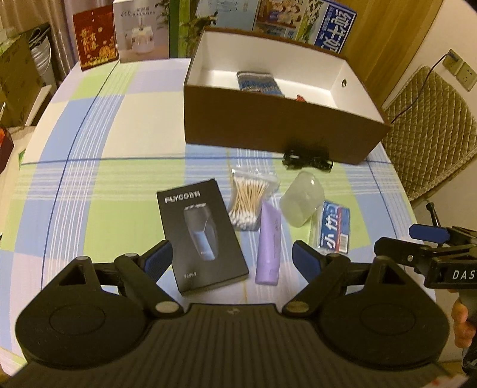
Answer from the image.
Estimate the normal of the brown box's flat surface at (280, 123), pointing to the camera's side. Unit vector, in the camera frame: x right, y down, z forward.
(-0.01, 0.89, -0.45)
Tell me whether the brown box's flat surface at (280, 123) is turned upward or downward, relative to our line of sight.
Downward.
